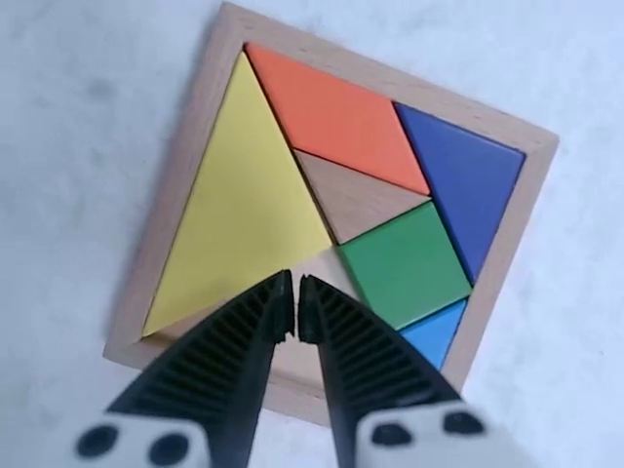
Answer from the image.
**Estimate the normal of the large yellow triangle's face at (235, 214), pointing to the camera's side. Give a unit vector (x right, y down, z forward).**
(0.03, 0.08, -1.00)

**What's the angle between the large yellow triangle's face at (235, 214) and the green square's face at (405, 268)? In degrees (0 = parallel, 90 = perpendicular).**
3 degrees

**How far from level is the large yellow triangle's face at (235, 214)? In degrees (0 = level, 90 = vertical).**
2 degrees

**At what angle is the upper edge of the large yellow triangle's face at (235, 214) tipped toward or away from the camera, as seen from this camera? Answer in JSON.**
{"direction": "toward", "degrees": 2}

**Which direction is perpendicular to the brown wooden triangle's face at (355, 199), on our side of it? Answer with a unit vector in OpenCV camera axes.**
(0.06, 0.04, -1.00)

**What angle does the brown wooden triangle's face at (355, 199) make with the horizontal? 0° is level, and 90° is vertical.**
1 degree

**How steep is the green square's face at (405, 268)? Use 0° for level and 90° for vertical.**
2 degrees

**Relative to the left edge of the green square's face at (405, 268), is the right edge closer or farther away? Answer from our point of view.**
Farther away

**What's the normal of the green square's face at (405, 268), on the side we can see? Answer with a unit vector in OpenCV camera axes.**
(0.07, 0.04, -1.00)

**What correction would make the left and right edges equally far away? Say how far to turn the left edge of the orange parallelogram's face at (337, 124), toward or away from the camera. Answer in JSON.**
{"turn": "away", "degrees": 7}

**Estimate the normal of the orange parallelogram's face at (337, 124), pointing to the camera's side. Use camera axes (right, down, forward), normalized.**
(0.06, 0.04, -1.00)

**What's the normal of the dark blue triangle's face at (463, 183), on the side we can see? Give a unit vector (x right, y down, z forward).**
(0.08, 0.03, -1.00)

